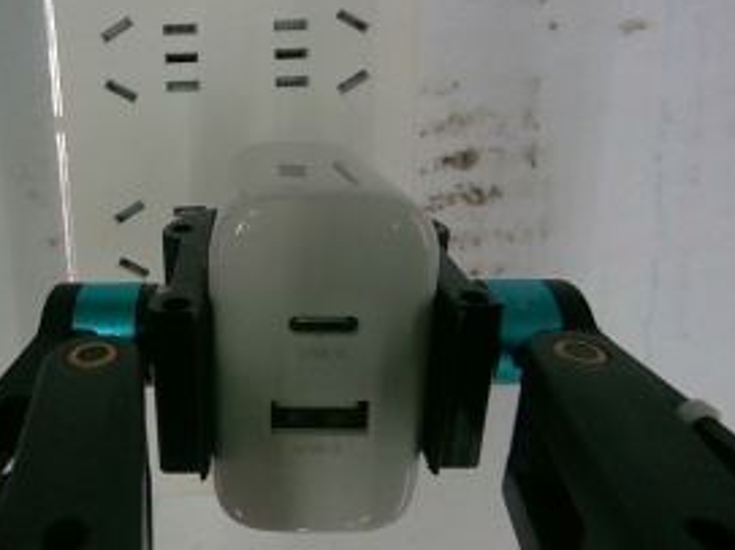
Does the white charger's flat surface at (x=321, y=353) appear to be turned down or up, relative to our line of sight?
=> down
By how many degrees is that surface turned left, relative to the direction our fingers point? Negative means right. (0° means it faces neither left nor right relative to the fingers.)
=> 1
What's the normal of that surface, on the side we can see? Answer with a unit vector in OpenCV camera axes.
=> [0.19, 0.32, -0.93]
